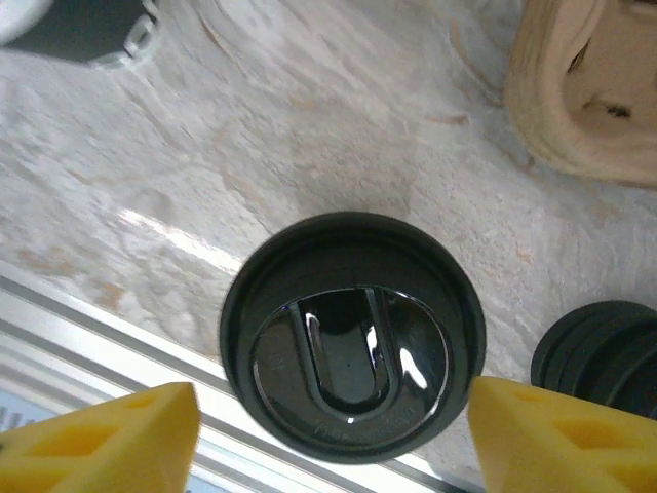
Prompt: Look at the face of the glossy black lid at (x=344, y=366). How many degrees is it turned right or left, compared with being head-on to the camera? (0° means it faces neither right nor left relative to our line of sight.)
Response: 2 deg left

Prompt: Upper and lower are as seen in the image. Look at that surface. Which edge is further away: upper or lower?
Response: Lower

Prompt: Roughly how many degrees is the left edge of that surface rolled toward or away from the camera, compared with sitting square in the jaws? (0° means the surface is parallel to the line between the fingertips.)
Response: 4 deg away

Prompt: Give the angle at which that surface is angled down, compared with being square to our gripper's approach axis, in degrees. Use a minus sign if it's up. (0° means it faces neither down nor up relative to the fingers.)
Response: -9

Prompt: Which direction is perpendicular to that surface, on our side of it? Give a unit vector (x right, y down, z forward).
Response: x=-0.07, y=0.29, z=-0.96

